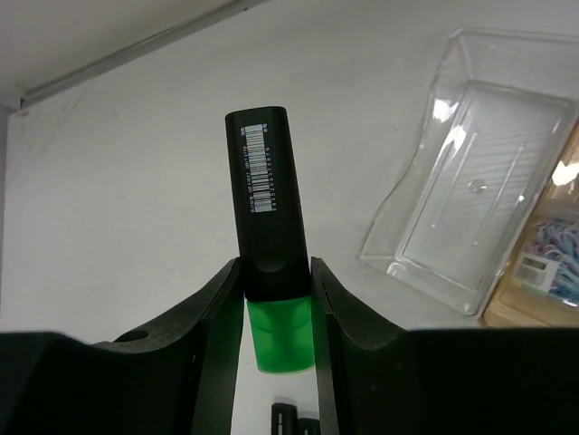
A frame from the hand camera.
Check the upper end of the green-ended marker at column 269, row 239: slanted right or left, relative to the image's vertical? Left
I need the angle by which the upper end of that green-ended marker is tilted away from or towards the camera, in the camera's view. Towards by 4 degrees
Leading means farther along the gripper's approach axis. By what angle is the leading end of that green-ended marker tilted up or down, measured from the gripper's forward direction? Up by 41 degrees
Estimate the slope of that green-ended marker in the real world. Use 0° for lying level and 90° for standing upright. 8 degrees
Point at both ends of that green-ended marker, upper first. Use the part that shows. column 251, row 108 and column 289, row 372
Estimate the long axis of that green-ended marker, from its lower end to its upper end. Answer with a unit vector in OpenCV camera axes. [-0.14, -0.99, 0.00]
